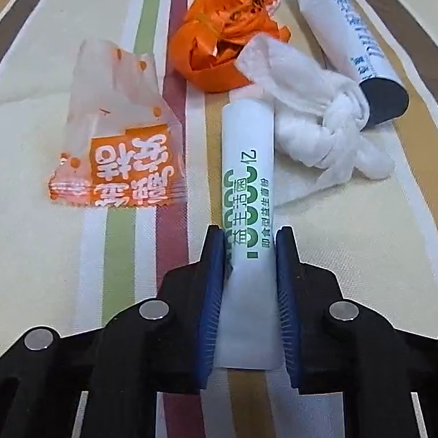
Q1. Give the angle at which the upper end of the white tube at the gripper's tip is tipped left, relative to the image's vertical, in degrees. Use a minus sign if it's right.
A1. 0

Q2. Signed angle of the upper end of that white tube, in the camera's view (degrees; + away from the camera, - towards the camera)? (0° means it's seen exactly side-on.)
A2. 20

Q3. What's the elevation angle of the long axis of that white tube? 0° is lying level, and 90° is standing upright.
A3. 9 degrees.

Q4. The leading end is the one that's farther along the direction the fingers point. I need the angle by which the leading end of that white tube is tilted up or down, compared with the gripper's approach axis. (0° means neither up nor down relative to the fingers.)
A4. Up by 44 degrees.

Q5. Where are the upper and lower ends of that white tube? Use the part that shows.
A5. (249,98) and (249,369)

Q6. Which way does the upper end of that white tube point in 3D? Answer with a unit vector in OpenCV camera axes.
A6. (0.04, -0.94, 0.34)

